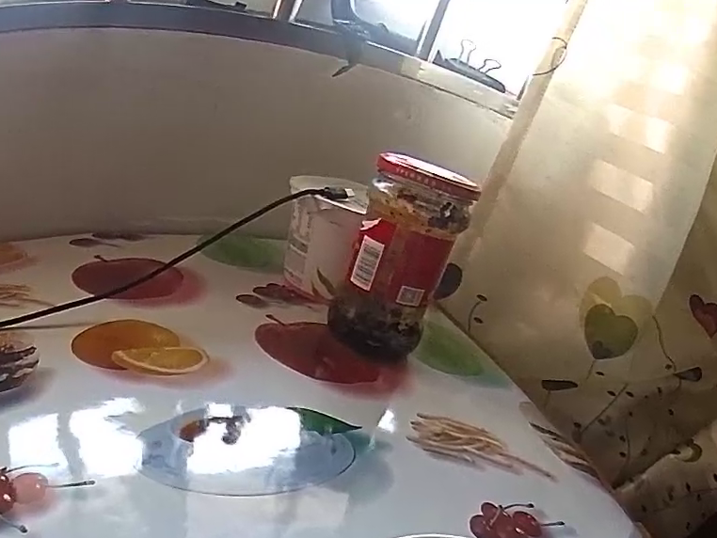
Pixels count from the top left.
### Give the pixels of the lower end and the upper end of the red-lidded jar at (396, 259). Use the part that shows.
(362, 355) and (431, 164)

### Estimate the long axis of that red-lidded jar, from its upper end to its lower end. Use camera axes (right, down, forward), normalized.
[-0.29, 0.92, 0.28]

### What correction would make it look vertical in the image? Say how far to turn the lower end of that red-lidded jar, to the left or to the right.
turn it 20 deg right

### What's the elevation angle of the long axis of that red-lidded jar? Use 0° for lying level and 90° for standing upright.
88 deg

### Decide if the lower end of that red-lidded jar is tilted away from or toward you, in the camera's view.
away

